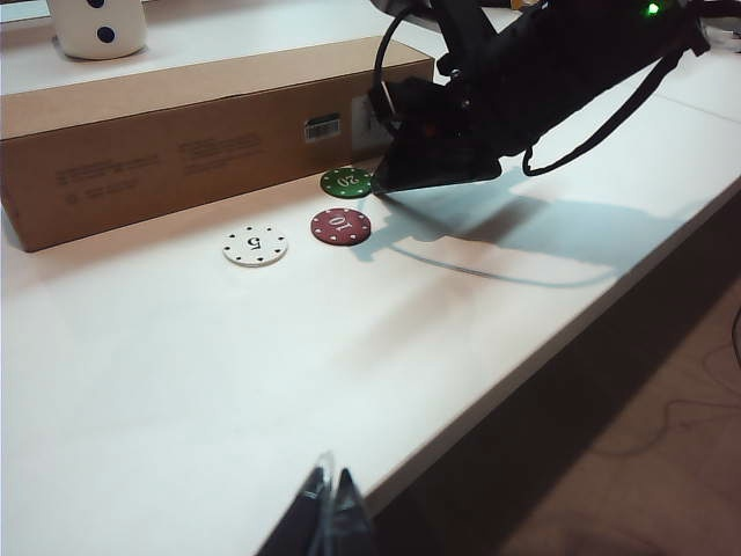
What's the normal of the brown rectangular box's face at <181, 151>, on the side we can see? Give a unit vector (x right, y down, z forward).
[0.55, 0.53, -0.64]
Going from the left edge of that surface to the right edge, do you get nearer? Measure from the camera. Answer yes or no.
no
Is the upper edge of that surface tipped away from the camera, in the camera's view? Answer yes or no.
no
